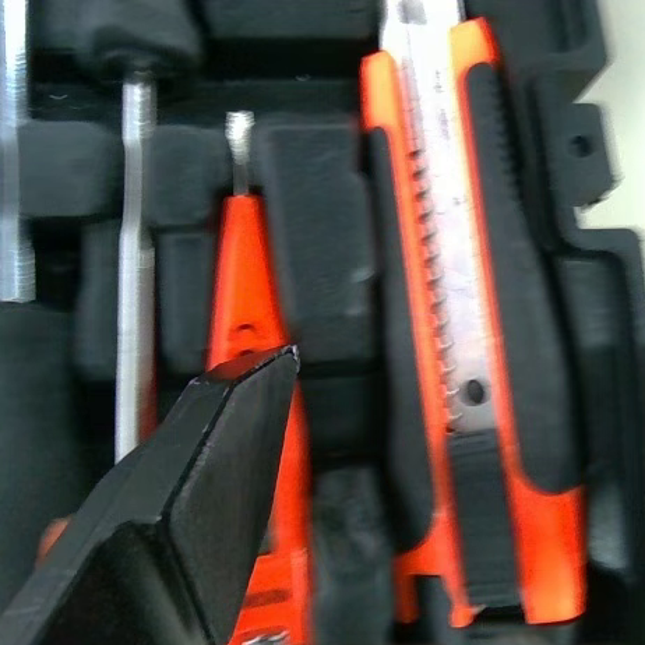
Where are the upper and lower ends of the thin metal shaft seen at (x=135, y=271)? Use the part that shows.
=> (x=135, y=71) and (x=135, y=459)
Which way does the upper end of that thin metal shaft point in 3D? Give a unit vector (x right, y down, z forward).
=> [-0.04, -0.99, 0.15]
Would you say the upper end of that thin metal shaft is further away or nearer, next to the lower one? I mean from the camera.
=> further away
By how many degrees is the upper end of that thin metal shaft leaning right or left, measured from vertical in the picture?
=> 0 degrees
